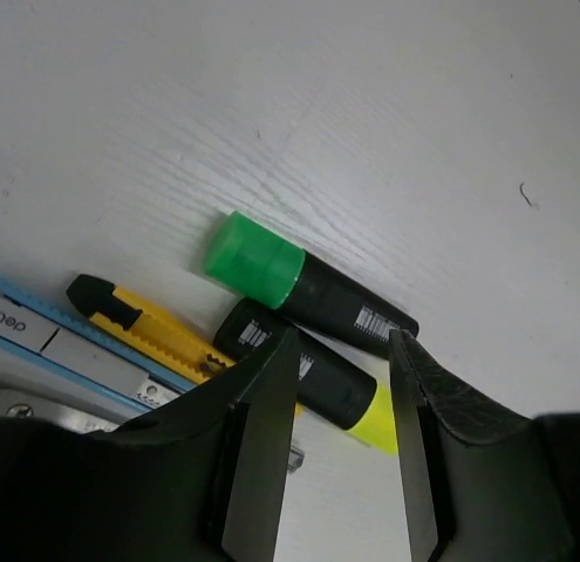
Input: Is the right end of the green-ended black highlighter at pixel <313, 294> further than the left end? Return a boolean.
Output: true
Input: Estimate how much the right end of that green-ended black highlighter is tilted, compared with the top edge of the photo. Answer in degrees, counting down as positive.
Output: 27
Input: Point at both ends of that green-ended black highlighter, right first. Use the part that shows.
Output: <411, 344> and <212, 241>
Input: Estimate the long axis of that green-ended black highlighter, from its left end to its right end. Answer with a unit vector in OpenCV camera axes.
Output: [0.80, 0.42, 0.44]
